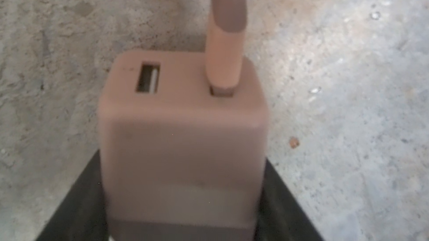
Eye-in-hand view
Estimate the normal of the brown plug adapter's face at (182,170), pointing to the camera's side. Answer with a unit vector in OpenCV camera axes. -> (0.07, 0.61, -0.79)
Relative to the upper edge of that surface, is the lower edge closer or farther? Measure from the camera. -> Farther.
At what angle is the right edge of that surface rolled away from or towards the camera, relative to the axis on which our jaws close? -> Towards by 3°.
